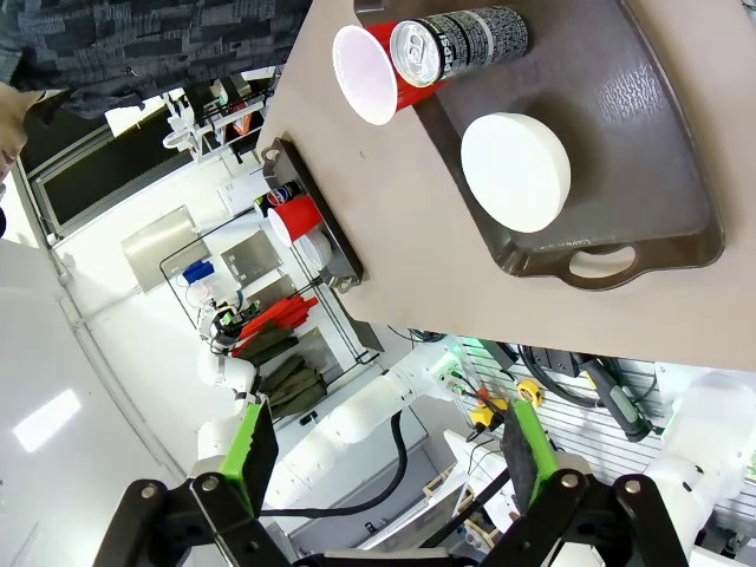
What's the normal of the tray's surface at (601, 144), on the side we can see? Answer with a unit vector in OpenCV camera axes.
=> [-0.78, 0.53, -0.34]
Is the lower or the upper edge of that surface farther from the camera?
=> the lower edge
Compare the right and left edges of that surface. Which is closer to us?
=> the right edge
